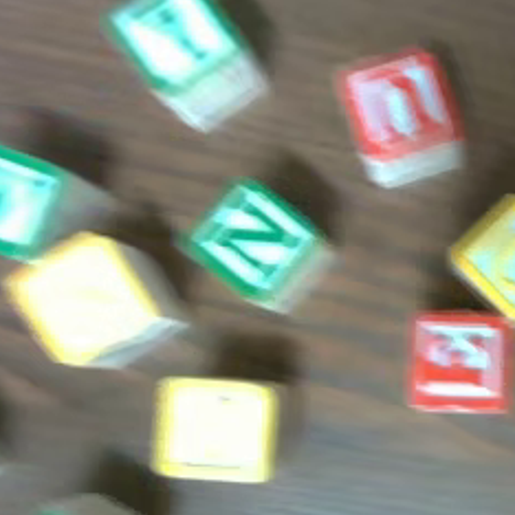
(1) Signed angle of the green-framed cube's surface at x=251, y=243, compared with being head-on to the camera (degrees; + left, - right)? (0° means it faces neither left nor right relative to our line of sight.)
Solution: 14
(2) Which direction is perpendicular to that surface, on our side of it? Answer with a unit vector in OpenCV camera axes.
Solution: x=-0.24, y=-0.16, z=-0.96
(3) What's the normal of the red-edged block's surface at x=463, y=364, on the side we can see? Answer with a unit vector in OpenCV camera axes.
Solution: x=-0.26, y=-0.16, z=-0.95
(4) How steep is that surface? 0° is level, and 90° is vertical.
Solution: 1 degree.
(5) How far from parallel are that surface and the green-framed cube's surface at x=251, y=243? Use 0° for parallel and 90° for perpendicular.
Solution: 2 degrees.
